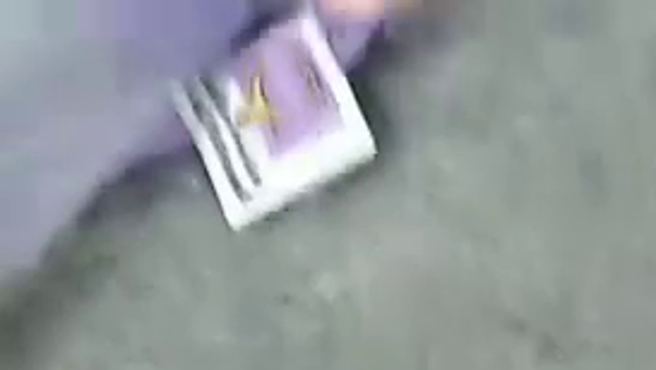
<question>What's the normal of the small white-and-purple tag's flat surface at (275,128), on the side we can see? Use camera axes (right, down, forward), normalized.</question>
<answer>[-0.27, -0.63, -0.73]</answer>
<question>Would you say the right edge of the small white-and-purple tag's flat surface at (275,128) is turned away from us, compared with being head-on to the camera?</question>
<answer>no</answer>
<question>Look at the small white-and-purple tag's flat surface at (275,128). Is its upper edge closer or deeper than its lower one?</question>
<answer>deeper</answer>
